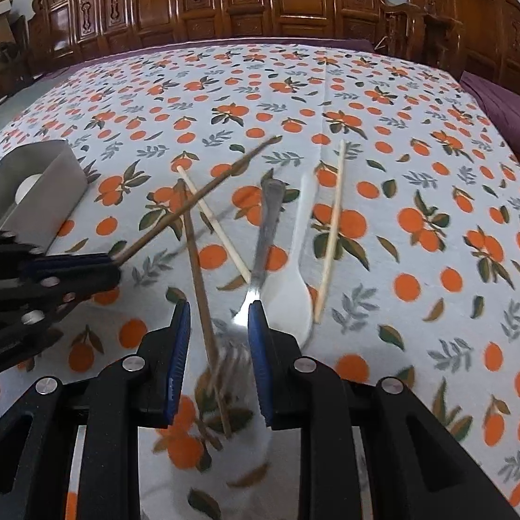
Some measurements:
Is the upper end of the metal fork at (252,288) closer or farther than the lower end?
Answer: farther
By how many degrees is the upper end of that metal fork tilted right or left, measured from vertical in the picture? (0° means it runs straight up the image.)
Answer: right by 15°
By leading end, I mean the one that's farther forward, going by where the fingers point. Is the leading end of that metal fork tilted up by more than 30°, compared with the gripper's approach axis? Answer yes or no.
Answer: yes
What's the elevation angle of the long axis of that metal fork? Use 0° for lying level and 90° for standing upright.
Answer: 0°
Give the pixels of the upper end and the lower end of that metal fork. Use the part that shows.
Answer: (278,180) and (222,394)
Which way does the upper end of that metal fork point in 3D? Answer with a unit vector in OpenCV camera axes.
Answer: (0.20, -0.82, 0.54)
